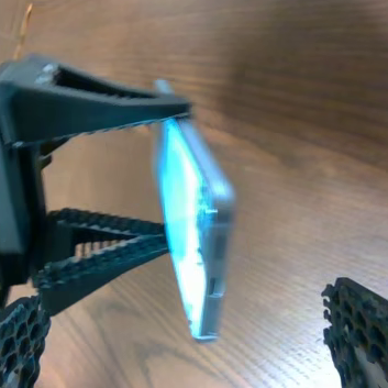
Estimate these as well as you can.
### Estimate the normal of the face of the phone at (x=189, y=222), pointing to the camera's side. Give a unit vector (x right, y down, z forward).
[-0.97, 0.06, -0.22]

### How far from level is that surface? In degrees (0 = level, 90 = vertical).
38 deg

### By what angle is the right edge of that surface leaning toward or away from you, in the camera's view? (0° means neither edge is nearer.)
78 deg toward me

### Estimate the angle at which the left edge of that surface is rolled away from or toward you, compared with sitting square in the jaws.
80 deg away from me

